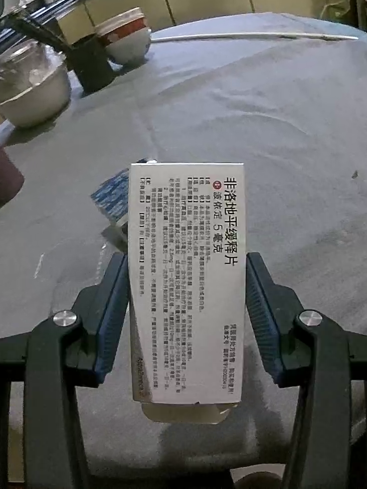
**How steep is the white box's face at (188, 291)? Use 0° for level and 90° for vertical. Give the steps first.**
Normal (right, down, forward): x=-0.03, y=0.00, z=-1.00
Up: x=-0.28, y=-0.53, z=-0.80
Result: 36°

